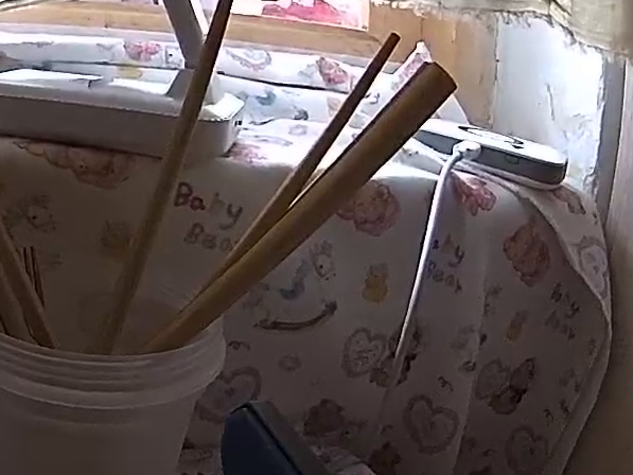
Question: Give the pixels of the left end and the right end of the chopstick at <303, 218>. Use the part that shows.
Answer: <149, 358> and <443, 68>

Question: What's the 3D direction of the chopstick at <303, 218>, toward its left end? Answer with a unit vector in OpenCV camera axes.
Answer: [-0.68, 0.61, 0.40]

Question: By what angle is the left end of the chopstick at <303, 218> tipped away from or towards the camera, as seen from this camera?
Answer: away by 26 degrees

